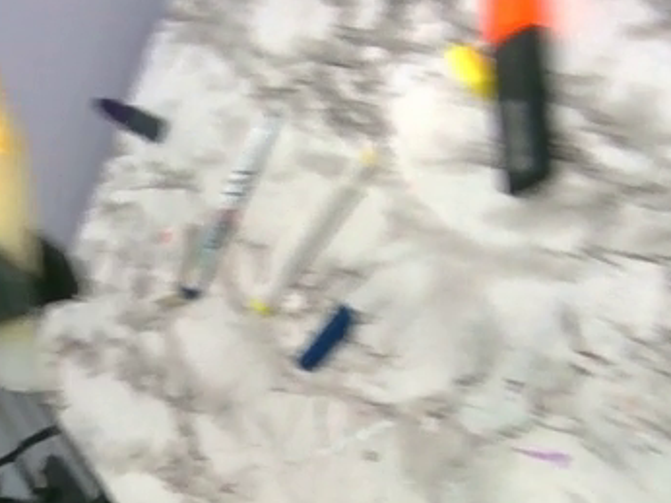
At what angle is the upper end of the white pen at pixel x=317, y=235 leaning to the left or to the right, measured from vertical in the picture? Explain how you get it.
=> Ends: upper x=379, y=153; lower x=259, y=314
Result: Right by 37°.
